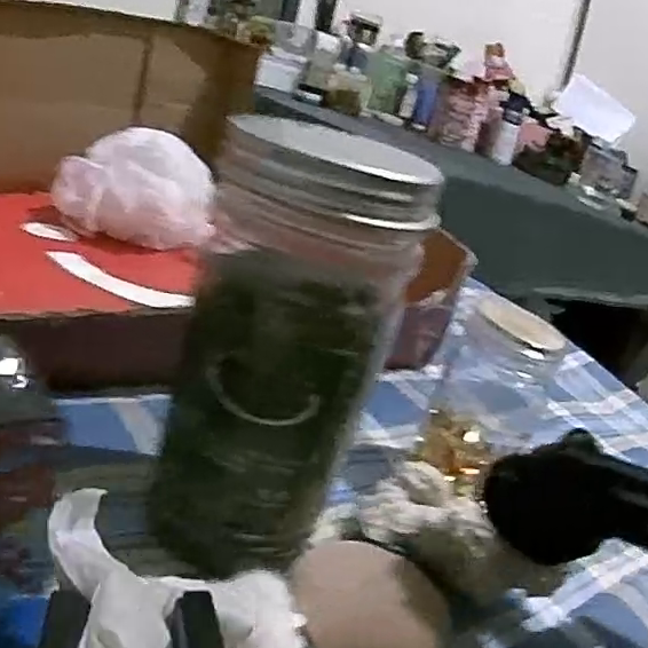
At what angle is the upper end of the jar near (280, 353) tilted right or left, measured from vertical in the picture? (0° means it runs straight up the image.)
14 degrees right.
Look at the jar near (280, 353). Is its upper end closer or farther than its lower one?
Closer.
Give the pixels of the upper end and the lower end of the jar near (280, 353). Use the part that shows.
(332, 126) and (219, 578)
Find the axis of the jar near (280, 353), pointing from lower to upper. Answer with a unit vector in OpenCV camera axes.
x=0.25, y=-0.91, z=-0.34
